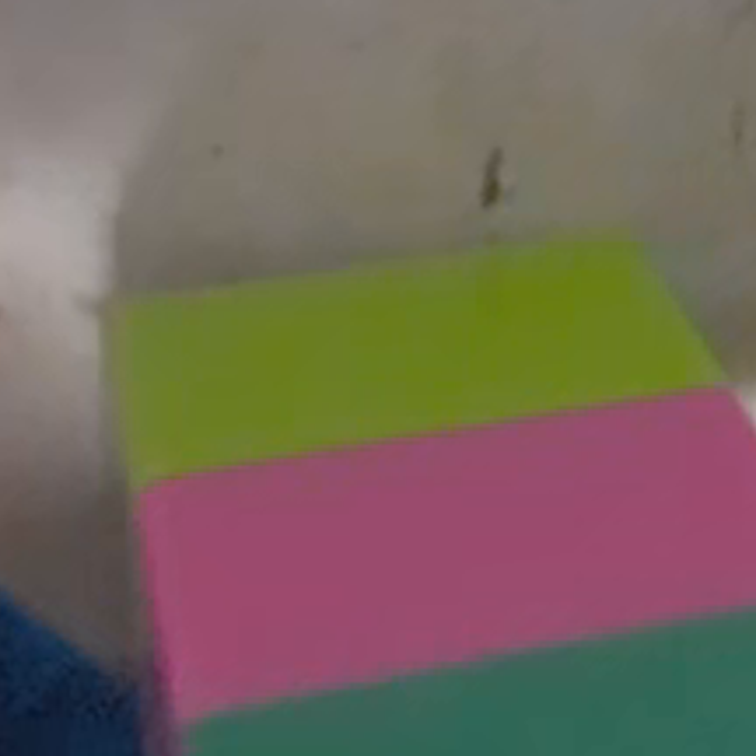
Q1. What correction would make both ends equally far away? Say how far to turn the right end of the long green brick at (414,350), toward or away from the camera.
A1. turn it toward the camera by 7°

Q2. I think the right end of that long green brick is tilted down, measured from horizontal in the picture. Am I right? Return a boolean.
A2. false

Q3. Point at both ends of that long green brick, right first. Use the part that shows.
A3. (707,304) and (112,398)

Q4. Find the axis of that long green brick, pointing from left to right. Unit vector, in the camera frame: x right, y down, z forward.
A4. [0.98, -0.14, 0.11]

